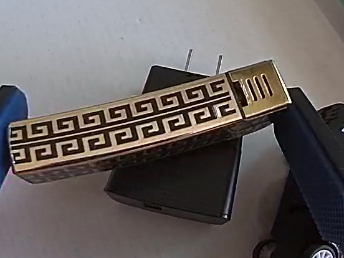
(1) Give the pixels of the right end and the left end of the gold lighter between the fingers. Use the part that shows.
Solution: 285,84 and 8,158
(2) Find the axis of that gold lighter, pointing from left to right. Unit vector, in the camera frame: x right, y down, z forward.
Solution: x=0.95, y=-0.27, z=0.16
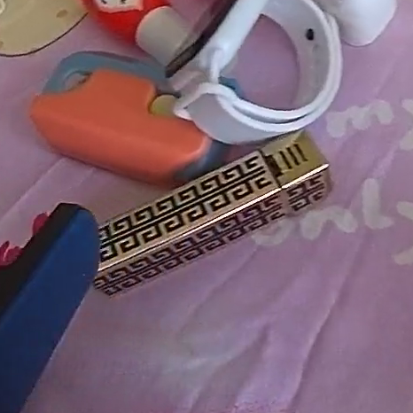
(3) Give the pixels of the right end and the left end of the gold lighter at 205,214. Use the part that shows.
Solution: 323,154 and 87,271
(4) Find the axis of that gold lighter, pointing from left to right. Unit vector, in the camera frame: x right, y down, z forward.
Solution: x=0.89, y=-0.45, z=-0.06
